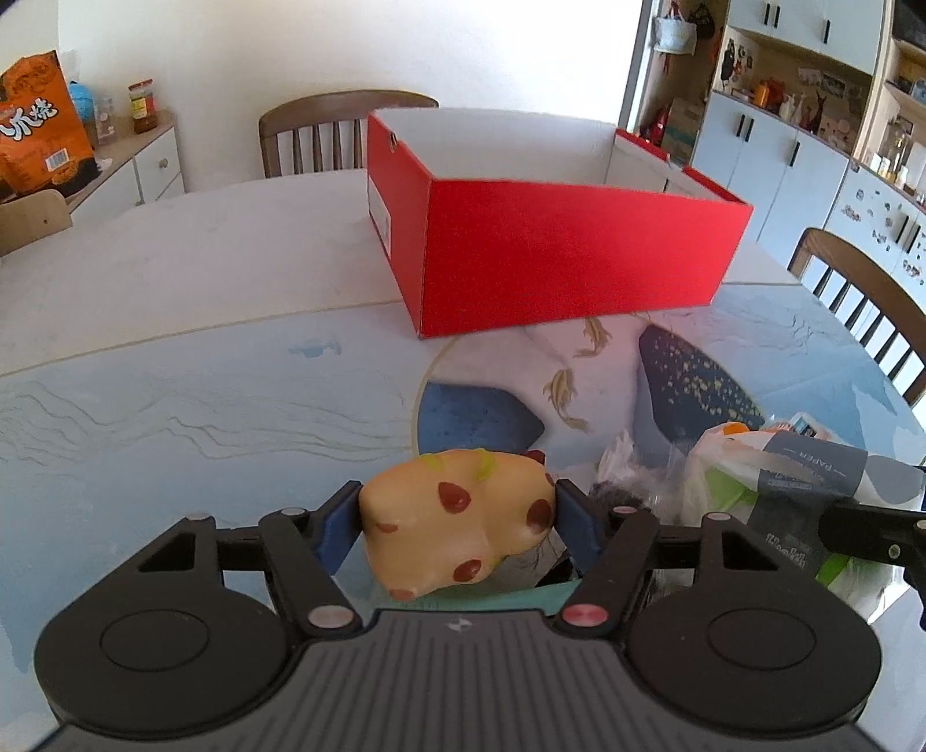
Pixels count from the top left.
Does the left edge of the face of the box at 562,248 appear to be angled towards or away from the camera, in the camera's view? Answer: Towards the camera.
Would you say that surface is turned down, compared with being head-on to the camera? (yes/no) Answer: Yes.
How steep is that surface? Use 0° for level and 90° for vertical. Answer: 87°.
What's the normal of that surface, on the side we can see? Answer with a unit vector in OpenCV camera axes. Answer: [0.31, 0.73, -0.61]
